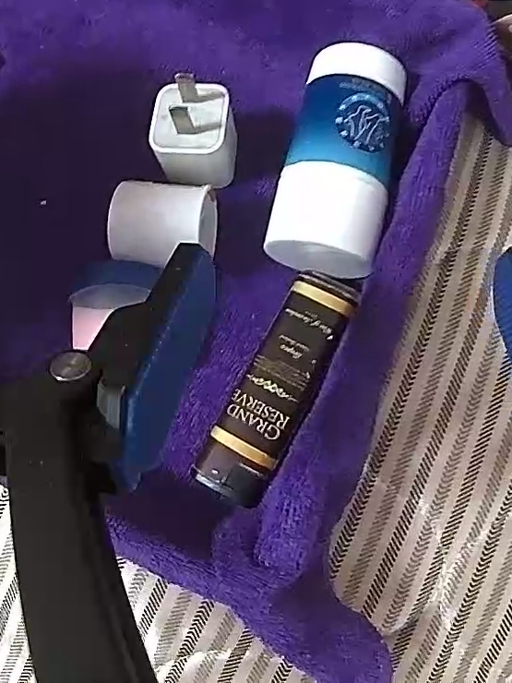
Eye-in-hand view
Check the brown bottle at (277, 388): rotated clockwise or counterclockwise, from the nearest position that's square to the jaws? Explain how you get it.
Ends: upper (333, 277); lower (220, 496)
Axis, lower to upper (right, down, forward): (0.46, -0.88, 0.11)
Fingers: (0.15, -0.62, 0.77)
Result: CW

